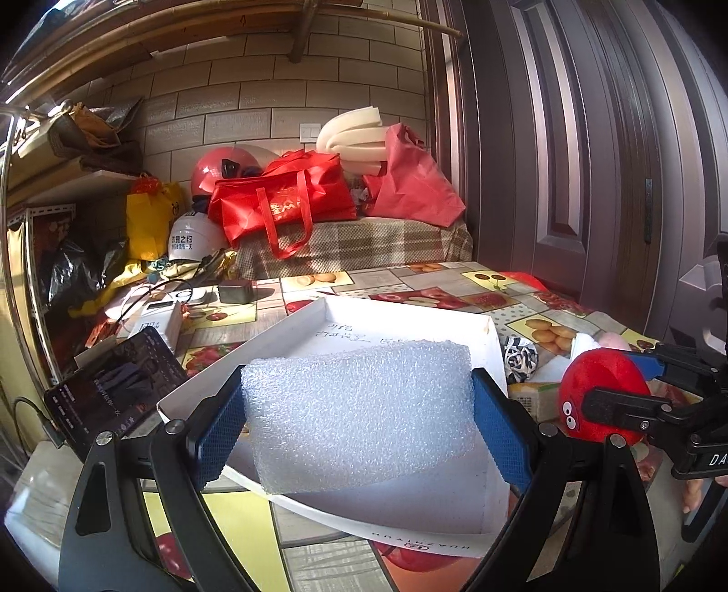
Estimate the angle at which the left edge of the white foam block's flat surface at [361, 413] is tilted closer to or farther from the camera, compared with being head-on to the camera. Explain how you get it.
Normal (right, down, forward): (0.12, -0.19, -0.97)
Result: Closer by 7°
